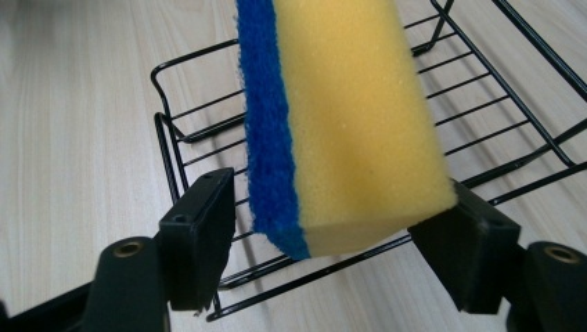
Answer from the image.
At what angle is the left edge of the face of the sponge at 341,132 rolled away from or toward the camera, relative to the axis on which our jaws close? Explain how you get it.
Normal (right, down, forward): x=-0.08, y=-0.33, z=-0.94
Line between the fingertips: x=1.00, y=0.01, z=0.01
Result: away by 5 deg
